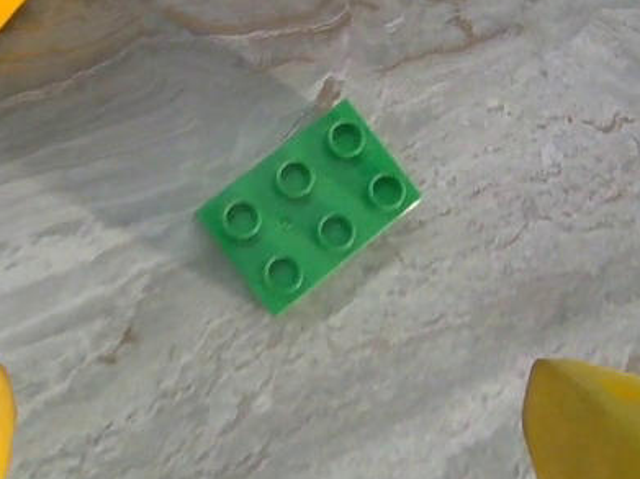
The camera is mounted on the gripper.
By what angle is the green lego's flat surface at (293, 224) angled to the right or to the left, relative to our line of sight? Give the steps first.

Normal (right, down, forward): x=0.23, y=0.00, z=-0.97
Result: 11° to the right

